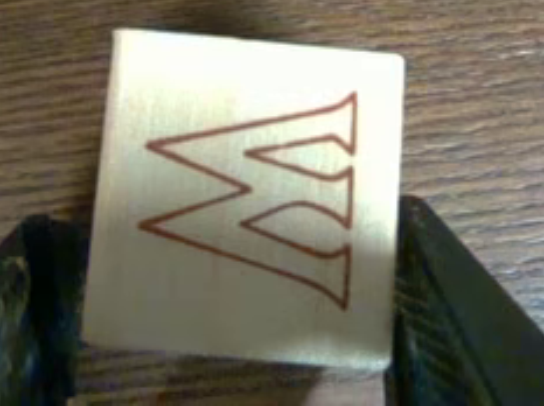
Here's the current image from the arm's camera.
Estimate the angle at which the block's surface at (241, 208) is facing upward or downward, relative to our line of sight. Down by 5 degrees.
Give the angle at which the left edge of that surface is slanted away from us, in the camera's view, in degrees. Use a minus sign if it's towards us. -4
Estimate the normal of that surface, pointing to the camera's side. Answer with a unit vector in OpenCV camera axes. [0.11, 0.07, -0.99]
